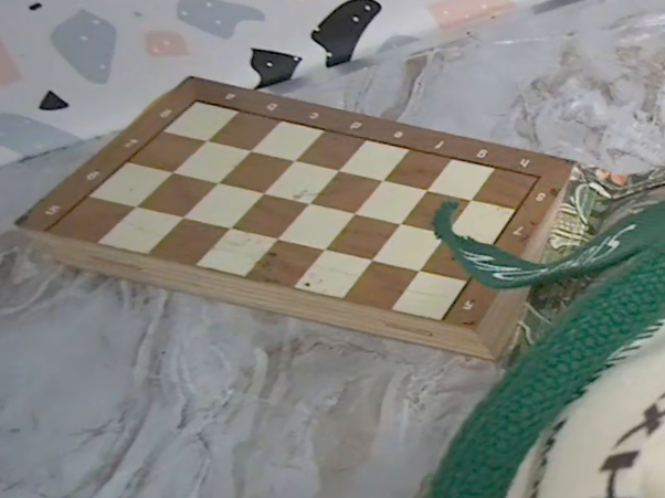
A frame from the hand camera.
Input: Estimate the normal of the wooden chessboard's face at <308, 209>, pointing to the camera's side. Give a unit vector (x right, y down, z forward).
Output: (-0.41, -0.65, -0.64)
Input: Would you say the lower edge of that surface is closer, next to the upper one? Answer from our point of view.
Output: Yes.
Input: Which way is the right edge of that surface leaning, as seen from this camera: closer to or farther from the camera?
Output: Closer.
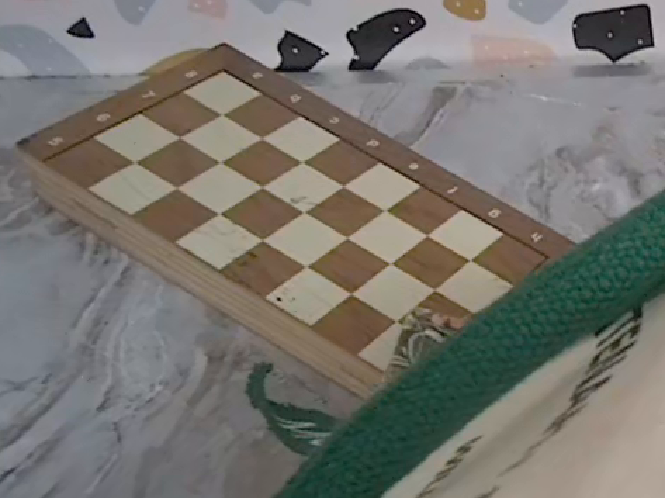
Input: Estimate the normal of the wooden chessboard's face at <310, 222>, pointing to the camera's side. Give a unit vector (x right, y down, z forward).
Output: (-0.11, -0.74, -0.66)
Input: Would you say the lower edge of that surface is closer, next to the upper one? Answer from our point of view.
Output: Yes.
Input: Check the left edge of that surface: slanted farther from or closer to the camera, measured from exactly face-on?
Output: Farther.
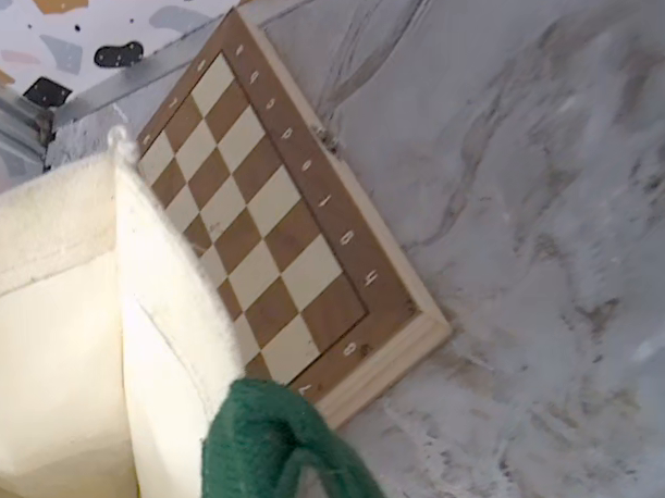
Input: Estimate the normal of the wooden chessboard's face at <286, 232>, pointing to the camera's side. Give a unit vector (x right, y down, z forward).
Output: (-0.56, -0.40, -0.73)
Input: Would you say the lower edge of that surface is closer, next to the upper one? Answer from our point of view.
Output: Yes.
